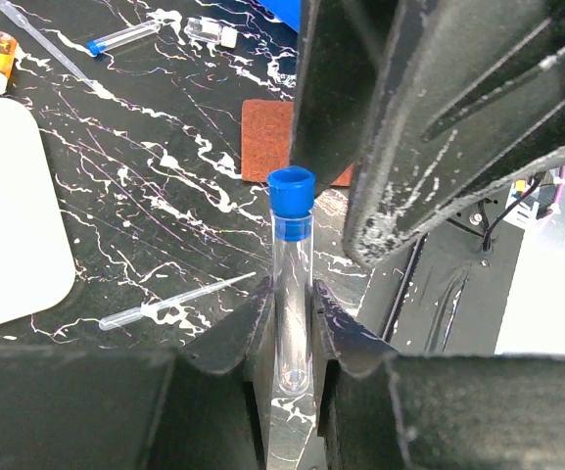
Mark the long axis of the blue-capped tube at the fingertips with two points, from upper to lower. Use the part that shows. (293, 166) and (291, 396)
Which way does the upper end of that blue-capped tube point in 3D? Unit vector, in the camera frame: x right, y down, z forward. x=-0.01, y=-0.87, z=-0.50
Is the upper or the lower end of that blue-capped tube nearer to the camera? upper
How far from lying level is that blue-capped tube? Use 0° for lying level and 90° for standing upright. 44 deg
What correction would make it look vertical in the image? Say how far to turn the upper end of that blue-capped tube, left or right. 0 deg
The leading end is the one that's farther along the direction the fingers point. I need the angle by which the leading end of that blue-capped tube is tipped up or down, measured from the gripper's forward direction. up by 71 deg
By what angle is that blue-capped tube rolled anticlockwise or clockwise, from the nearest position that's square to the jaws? 0 deg
